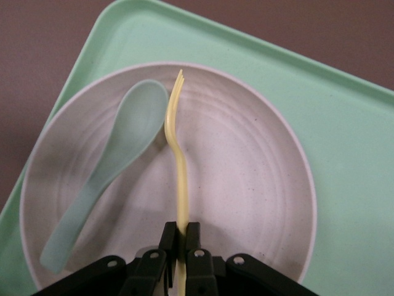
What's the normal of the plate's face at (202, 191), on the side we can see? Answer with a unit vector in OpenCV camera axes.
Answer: (-0.08, -0.08, -0.99)
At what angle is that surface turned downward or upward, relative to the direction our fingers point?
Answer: 11 degrees upward
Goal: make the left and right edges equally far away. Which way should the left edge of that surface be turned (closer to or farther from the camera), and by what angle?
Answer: turn it 3 degrees closer to the camera
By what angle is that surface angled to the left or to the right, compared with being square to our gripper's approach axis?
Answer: 5 degrees to the left
